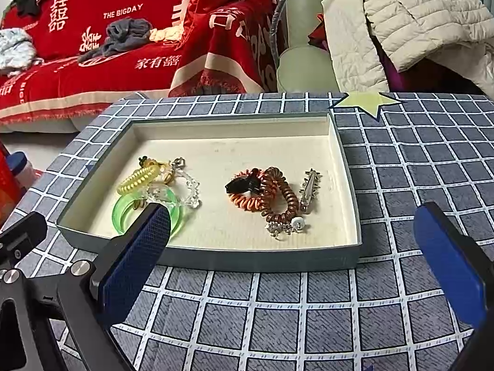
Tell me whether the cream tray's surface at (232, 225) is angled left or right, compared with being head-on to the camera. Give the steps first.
Normal (right, down, forward): (-0.12, -0.73, -0.67)
Result: left
